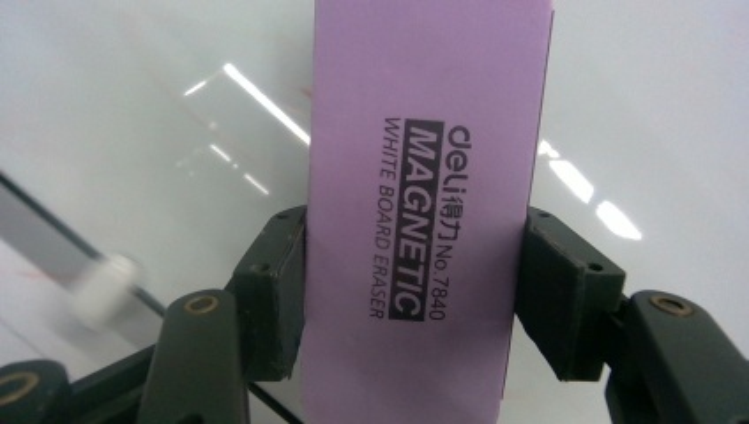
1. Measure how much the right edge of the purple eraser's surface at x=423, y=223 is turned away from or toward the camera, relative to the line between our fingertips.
3° toward
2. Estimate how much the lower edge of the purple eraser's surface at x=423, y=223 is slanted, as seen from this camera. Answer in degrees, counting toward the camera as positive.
-12
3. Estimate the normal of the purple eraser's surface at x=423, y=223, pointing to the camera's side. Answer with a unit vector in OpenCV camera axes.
x=-0.05, y=0.18, z=-0.98
